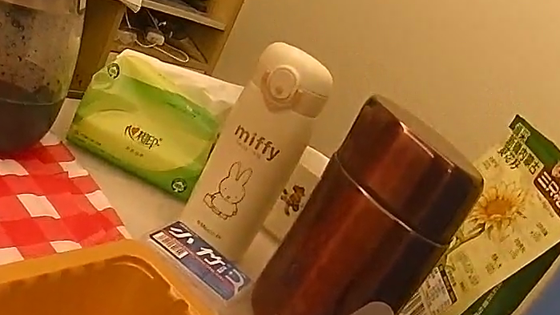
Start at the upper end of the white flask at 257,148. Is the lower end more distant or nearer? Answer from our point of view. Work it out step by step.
Ends: lower 207,245; upper 302,51
Axis, upper to lower (right, down, forward): [-0.47, 0.84, 0.28]
Result: More distant.
